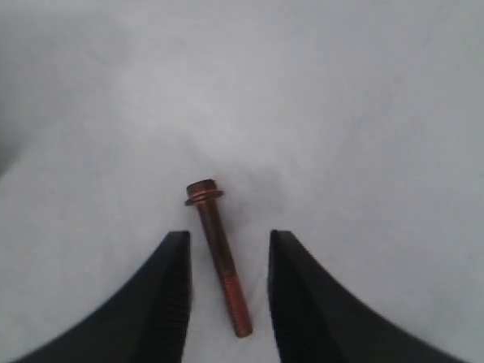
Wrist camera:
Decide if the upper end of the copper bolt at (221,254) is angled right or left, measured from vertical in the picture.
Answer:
left
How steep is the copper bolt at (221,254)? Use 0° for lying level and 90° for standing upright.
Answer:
6 degrees
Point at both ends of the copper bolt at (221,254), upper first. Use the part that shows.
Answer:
(199,181) and (246,336)
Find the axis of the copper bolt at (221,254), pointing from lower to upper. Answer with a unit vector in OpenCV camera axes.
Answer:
(-0.30, -0.95, -0.01)
